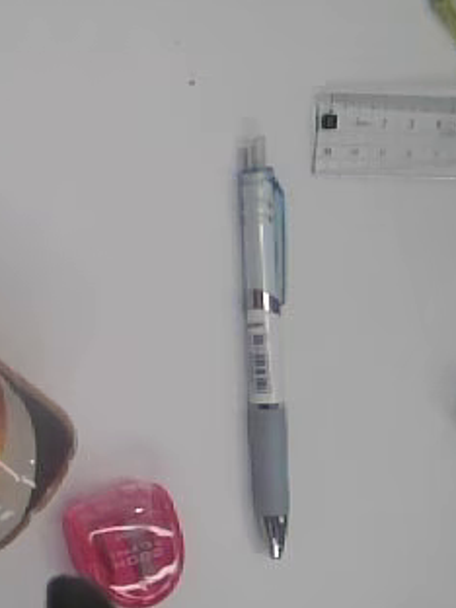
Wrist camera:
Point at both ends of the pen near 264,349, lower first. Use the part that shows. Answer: 270,558 and 260,137
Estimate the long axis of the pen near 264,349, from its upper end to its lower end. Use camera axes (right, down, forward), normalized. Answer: x=0.04, y=1.00, z=-0.05
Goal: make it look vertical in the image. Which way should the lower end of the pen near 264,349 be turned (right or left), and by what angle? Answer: turn it left by 1°
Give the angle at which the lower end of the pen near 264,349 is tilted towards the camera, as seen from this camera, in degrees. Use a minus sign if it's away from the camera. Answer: 0
